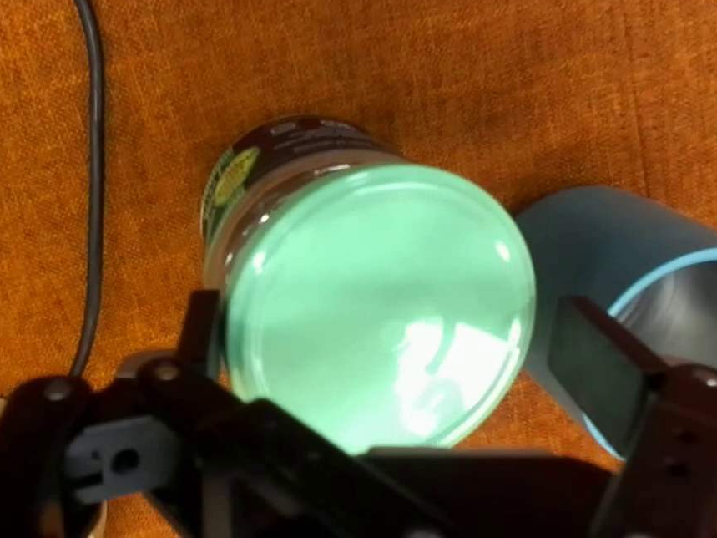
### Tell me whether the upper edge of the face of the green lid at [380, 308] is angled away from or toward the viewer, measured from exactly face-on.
Toward.

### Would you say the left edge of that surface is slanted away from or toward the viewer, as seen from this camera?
Toward.

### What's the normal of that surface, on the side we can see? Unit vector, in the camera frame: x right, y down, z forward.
(0.24, 0.23, -0.94)

